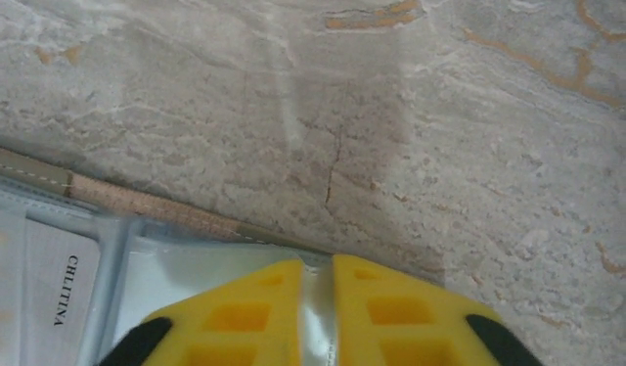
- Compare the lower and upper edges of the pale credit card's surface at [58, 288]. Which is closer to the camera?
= Upper
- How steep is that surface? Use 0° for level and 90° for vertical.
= 8°
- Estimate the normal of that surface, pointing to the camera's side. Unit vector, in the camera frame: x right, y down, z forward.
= x=0.09, y=0.19, z=-0.98
